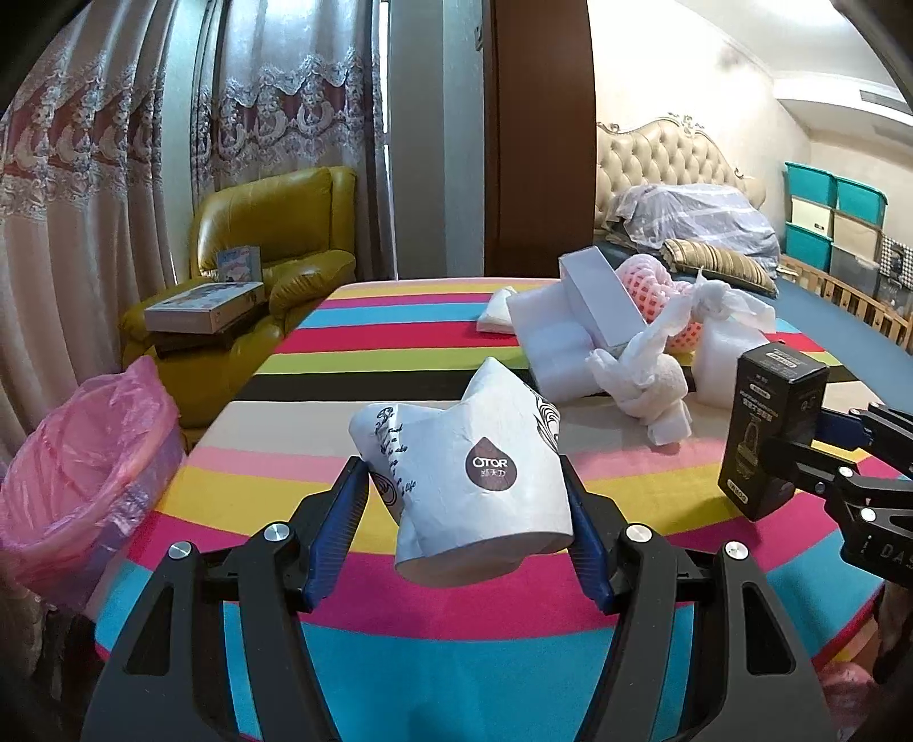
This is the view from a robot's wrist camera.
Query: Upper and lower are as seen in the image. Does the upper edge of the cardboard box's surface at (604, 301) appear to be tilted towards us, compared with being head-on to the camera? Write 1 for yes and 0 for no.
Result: 0
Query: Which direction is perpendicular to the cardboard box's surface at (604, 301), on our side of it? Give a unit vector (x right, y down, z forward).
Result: x=-0.26, y=-0.42, z=-0.87
